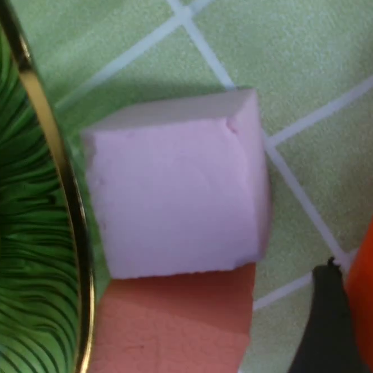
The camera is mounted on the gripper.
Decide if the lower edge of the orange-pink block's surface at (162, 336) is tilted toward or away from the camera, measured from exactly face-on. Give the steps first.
Normal (right, down, forward): [-0.22, 0.32, -0.92]
Result: away
